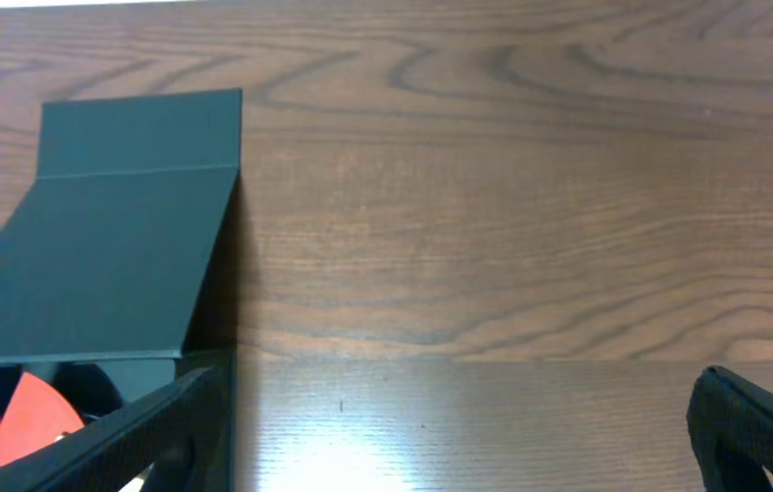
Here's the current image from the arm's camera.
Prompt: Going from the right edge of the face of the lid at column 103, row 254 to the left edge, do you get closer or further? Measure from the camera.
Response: Further

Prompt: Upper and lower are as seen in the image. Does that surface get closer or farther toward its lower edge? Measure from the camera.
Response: Closer

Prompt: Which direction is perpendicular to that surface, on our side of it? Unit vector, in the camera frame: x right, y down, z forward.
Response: [-0.15, -0.58, -0.80]

